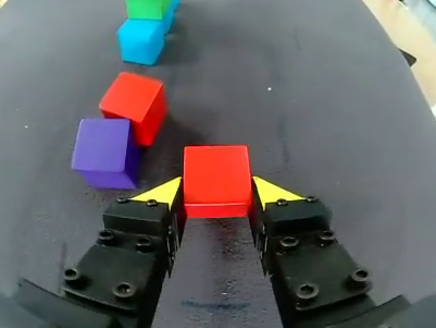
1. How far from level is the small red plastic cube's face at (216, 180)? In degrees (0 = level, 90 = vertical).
5°.
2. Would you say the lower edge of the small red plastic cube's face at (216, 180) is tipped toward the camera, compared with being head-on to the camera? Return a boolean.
True
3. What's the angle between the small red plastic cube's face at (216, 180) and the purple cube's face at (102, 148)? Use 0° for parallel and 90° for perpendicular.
6°.
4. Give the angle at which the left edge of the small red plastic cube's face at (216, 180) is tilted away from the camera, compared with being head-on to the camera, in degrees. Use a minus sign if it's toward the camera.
-1
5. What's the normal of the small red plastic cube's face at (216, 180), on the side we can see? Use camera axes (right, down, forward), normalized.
(0.02, -0.42, -0.91)
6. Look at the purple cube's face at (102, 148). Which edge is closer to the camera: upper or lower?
The lower edge.
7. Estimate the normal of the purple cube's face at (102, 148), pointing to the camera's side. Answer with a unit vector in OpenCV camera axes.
(0.10, -0.37, -0.92)
